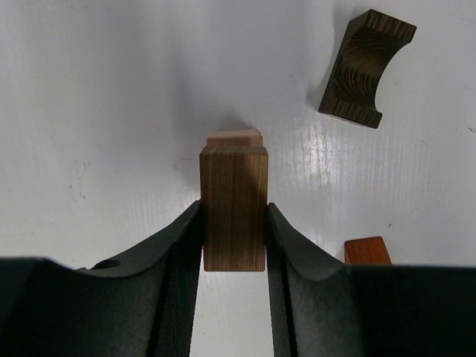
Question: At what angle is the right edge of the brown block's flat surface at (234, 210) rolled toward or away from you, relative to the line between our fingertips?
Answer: 3° away

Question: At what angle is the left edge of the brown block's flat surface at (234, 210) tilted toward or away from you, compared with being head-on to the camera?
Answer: 0°

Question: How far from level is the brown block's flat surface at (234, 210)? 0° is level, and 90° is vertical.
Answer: 3°

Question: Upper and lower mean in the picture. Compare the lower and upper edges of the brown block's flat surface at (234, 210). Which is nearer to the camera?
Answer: Upper

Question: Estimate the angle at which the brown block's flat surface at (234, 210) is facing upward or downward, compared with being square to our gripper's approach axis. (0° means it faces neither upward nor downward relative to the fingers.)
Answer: 38° up

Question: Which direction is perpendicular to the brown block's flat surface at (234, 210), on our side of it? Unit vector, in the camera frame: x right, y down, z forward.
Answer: (0.01, 0.23, -0.97)

